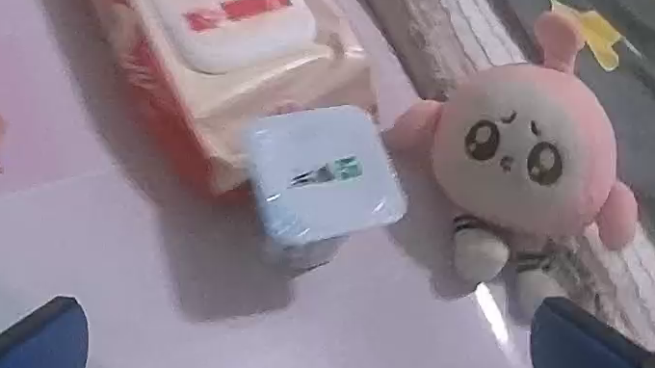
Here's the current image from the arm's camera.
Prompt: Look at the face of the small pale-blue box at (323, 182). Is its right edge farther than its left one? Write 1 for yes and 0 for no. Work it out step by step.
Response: Normal (right, down, forward): (0.21, -0.48, -0.85)
Result: 1

